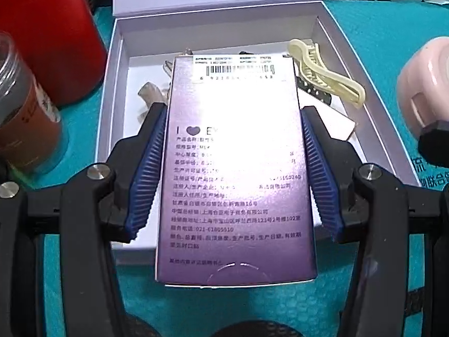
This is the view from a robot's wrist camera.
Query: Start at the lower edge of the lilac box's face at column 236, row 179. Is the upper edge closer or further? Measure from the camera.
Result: Further.
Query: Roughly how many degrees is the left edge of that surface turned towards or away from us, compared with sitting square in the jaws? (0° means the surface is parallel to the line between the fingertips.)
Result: 0 deg.
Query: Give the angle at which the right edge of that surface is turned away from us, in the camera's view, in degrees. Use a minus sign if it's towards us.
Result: 2
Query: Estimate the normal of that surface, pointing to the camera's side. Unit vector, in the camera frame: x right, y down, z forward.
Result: (0.01, -0.30, -0.96)
